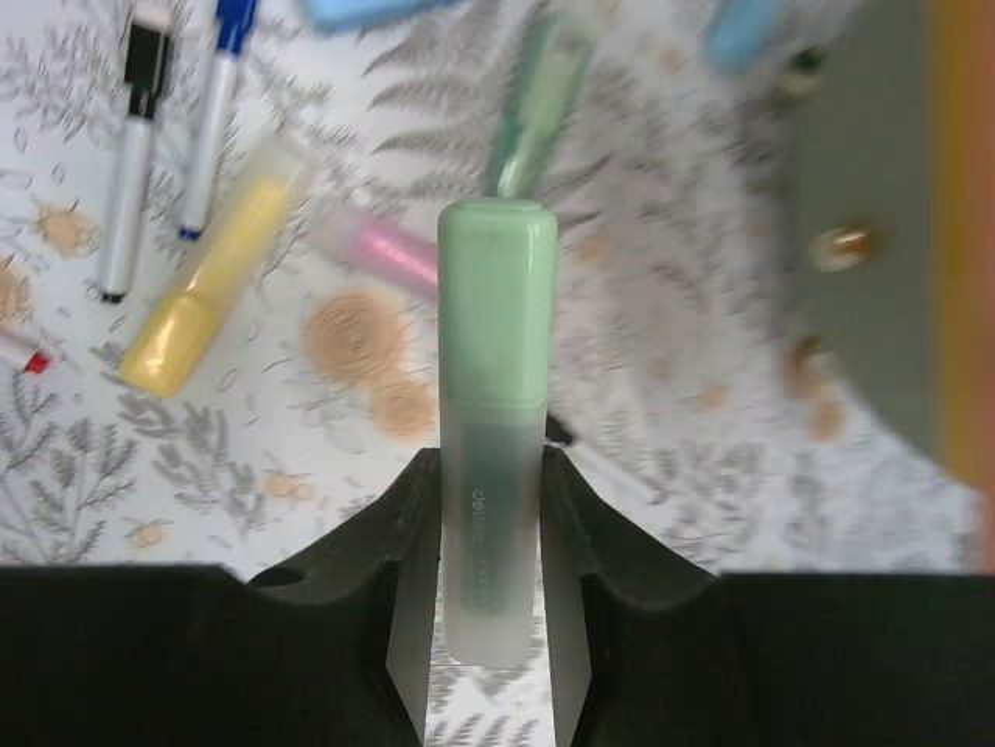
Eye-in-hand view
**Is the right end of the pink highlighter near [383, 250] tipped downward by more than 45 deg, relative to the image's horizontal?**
Nope.

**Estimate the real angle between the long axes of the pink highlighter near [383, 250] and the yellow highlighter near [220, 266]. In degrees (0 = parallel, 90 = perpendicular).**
80 deg.

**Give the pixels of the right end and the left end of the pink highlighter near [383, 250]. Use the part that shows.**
[447, 280] and [316, 219]

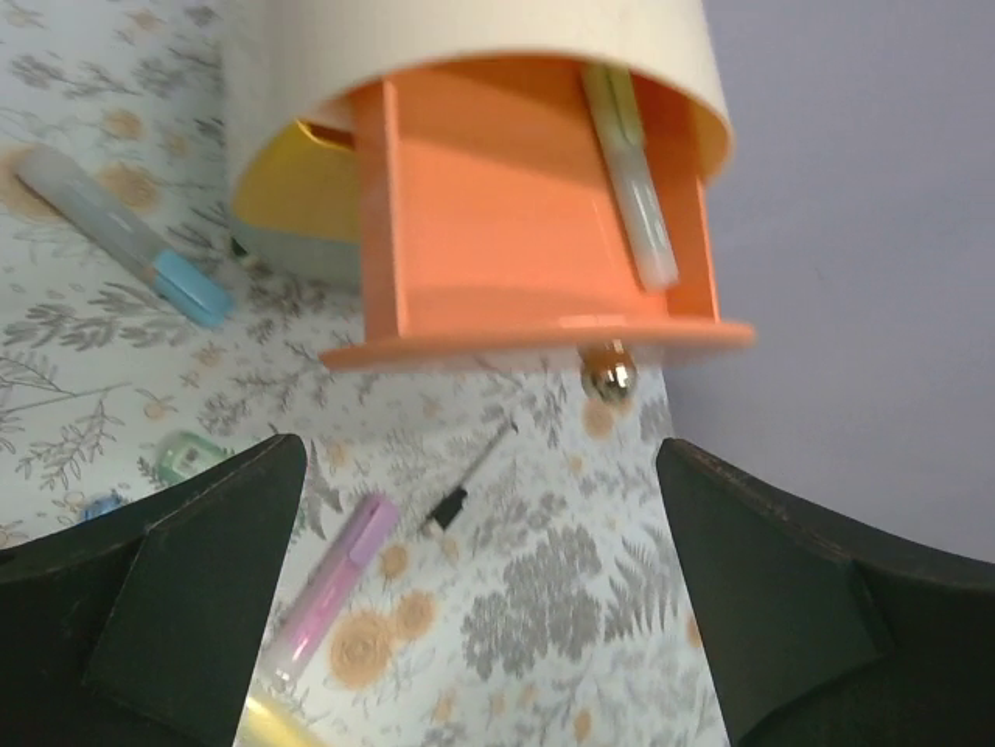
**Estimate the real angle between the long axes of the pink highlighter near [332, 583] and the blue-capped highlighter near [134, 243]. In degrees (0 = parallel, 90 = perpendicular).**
90 deg.

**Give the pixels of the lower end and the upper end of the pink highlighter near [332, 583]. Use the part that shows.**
[271, 679] and [387, 498]

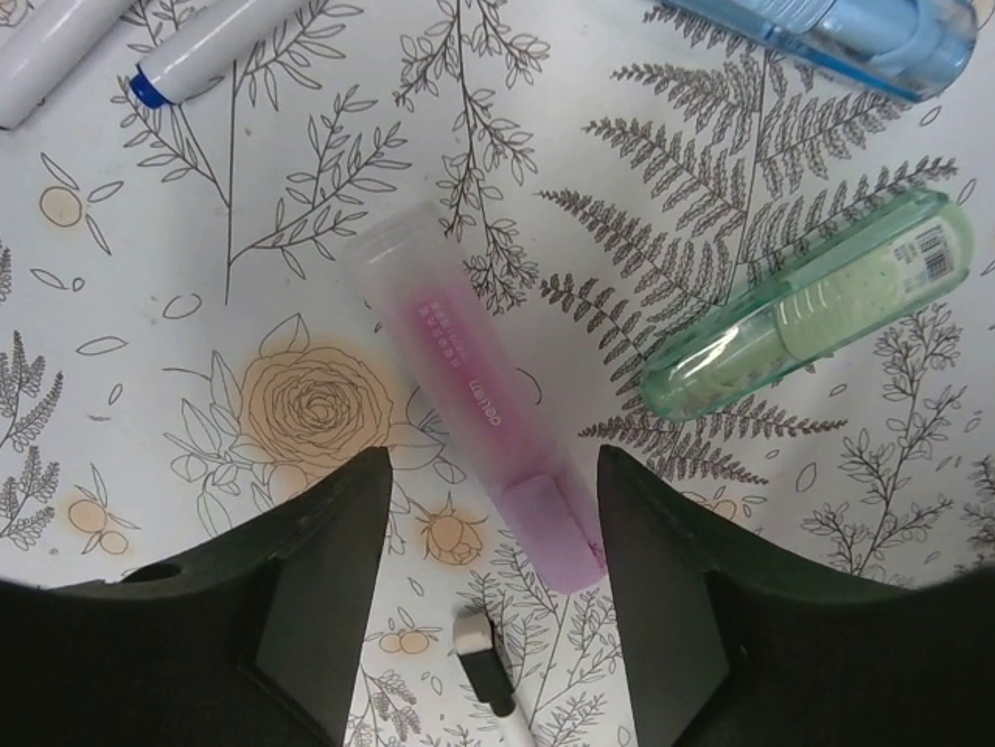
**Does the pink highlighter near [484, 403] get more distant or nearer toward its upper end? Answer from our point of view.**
Nearer.

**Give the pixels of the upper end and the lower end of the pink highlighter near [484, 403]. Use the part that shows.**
[380, 223] and [589, 585]

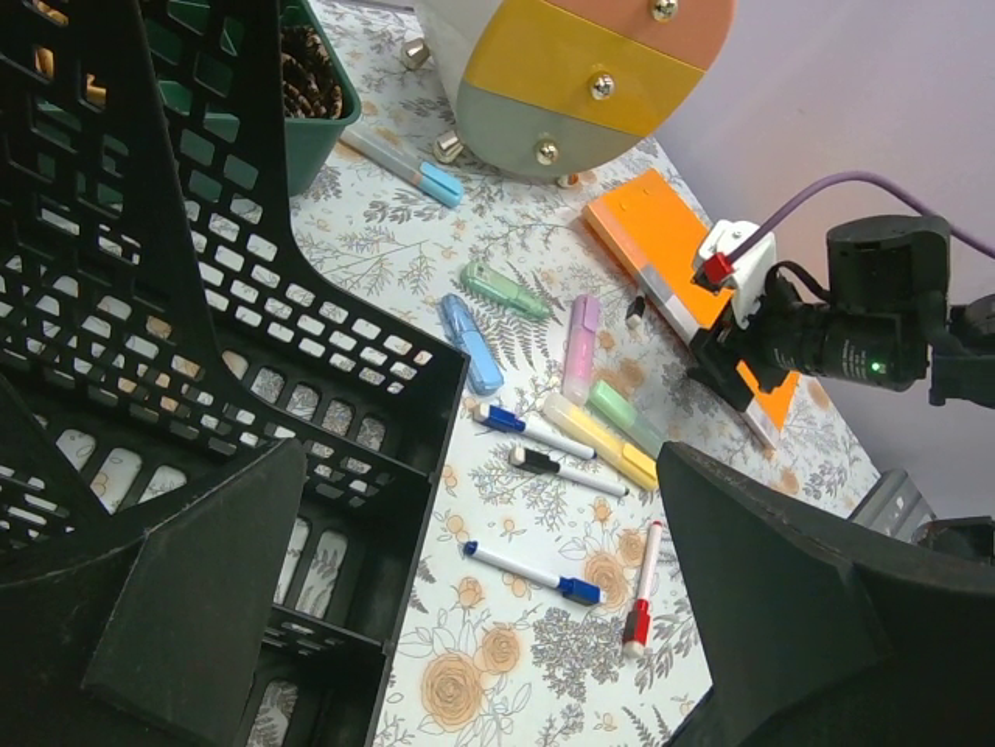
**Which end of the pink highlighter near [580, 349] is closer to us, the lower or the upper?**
Lower.

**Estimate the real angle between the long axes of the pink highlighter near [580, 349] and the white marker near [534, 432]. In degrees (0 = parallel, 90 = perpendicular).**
83 deg.

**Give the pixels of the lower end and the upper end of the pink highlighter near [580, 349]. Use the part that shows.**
[573, 404] and [588, 294]

